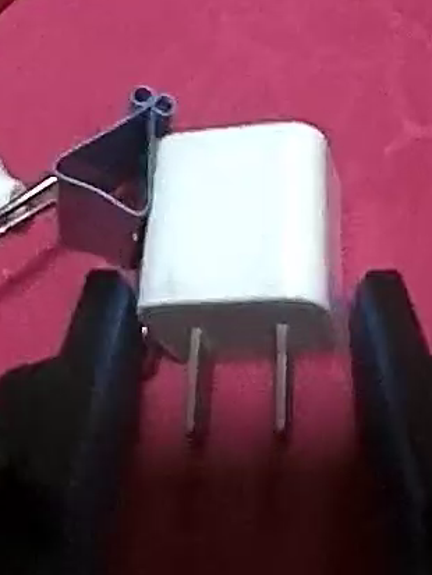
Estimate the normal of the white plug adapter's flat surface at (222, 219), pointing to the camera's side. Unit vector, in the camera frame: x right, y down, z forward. [-0.19, -0.41, -0.89]
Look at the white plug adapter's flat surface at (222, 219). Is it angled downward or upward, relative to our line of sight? Up
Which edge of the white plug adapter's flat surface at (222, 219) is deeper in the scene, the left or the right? Left
